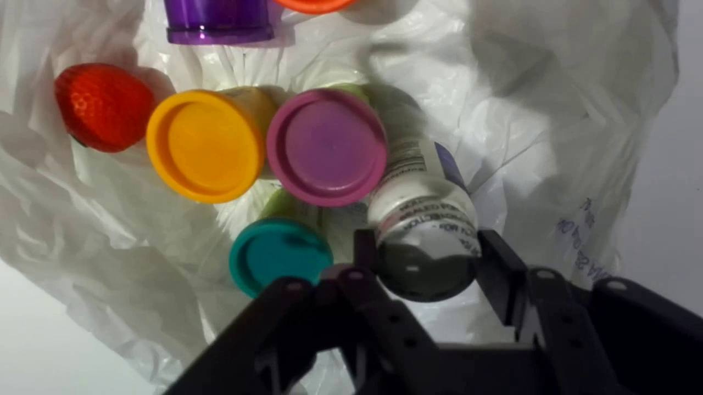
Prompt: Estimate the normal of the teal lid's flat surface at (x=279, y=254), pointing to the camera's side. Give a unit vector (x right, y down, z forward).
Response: x=-0.12, y=0.47, z=-0.87

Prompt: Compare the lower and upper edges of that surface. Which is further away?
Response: Lower

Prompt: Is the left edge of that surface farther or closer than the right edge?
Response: Farther

